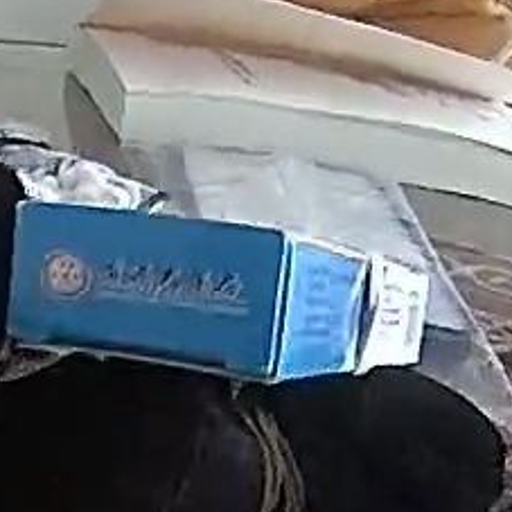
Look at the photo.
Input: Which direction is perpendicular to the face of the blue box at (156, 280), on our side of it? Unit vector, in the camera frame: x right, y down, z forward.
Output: [-0.23, -0.07, -0.97]
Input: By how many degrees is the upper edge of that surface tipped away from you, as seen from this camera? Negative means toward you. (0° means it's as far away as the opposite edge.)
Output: 3
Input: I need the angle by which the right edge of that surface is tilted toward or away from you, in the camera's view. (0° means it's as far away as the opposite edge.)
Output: 17 degrees toward
